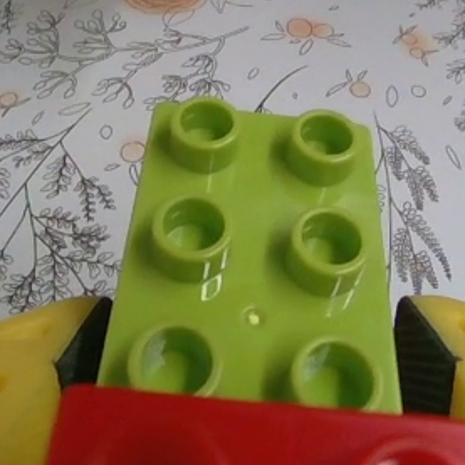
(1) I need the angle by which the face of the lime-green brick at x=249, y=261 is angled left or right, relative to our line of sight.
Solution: right by 3°
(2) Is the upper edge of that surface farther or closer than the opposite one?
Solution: farther
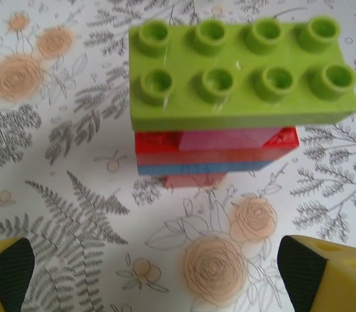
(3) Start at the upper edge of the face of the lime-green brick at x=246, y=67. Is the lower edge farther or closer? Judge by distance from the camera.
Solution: closer
